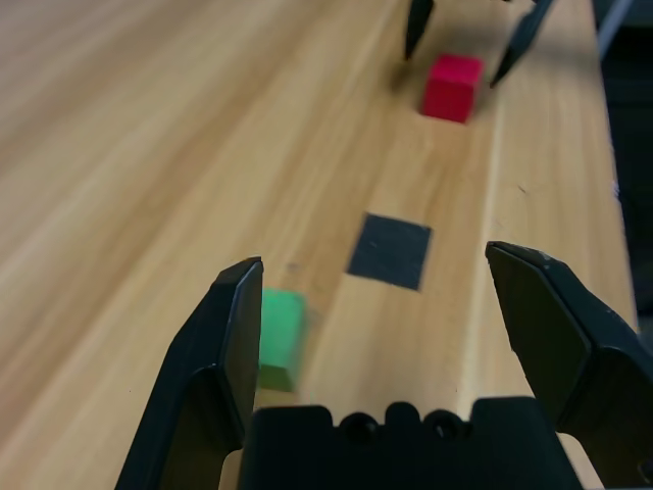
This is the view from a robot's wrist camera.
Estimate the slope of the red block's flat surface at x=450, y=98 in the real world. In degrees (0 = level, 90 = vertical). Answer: 86°.
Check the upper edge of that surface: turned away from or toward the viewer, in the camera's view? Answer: Toward.
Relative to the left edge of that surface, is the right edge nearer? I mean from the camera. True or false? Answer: True.
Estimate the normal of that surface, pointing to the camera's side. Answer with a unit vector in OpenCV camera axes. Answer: x=-0.41, y=0.69, z=-0.60
